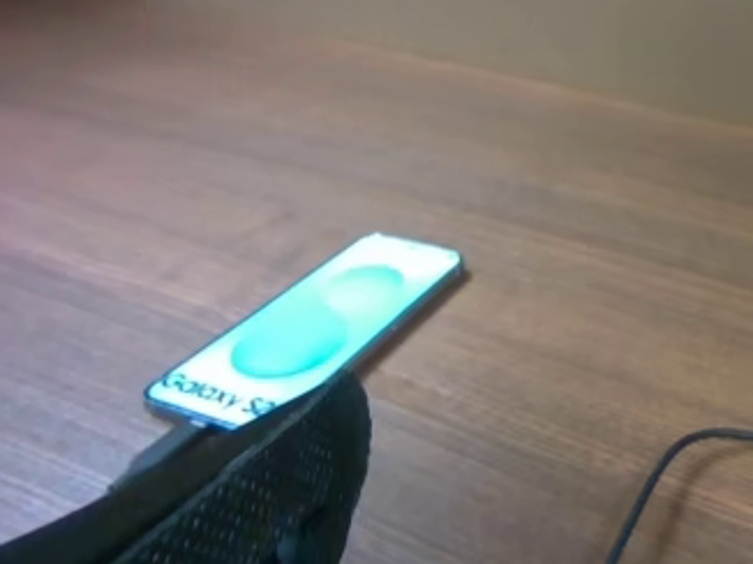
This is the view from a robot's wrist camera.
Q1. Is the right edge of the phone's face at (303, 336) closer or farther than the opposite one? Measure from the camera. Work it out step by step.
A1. Normal (right, down, forward): x=-0.15, y=-0.83, z=-0.54
Result: Closer.

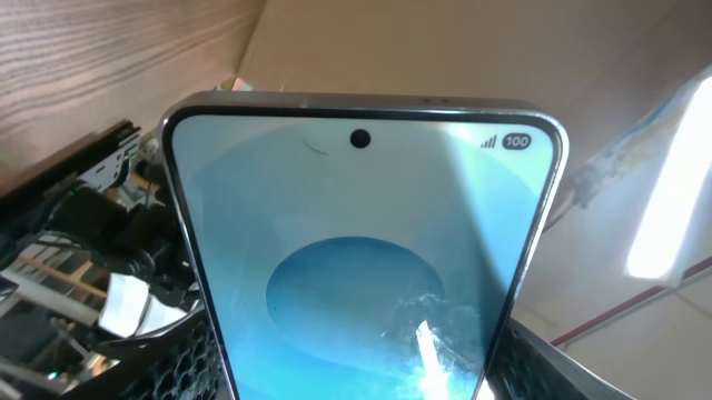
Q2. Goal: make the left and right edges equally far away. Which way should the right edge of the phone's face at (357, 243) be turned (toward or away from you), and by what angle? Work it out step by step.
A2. Normal (right, down, forward): x=-0.03, y=0.48, z=-0.88
Result: Turn it 2 degrees away from me.

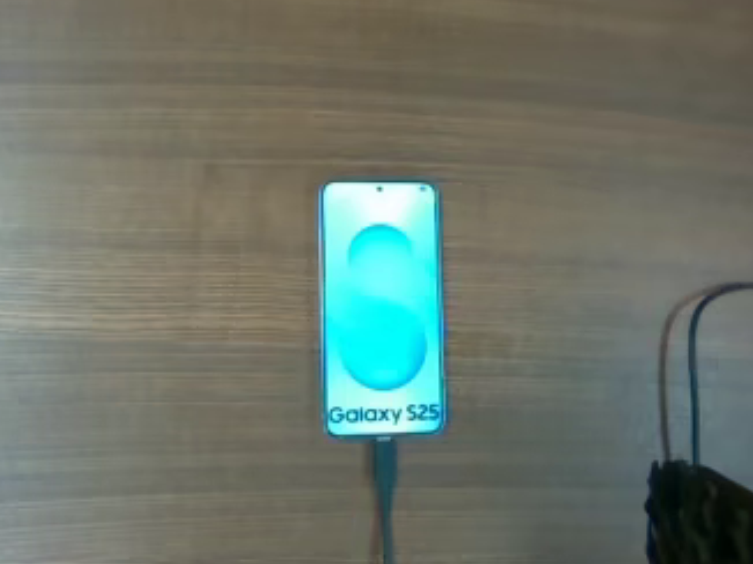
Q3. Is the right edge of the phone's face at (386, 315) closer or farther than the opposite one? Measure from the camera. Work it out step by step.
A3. Normal (right, down, forward): x=0.20, y=-0.05, z=-0.98
Result: Farther.

